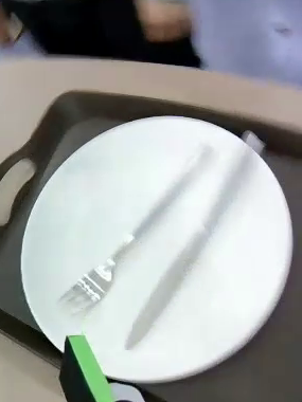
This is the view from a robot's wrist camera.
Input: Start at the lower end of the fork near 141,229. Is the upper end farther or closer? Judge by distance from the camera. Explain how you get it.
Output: Ends: upper 206,145; lower 70,310
Axis, lower to upper (right, down, forward): x=0.62, y=-0.74, z=0.24
Result: Farther.
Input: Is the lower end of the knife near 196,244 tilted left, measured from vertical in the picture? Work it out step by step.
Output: Ends: lower 124,346; upper 255,135
Result: Yes.
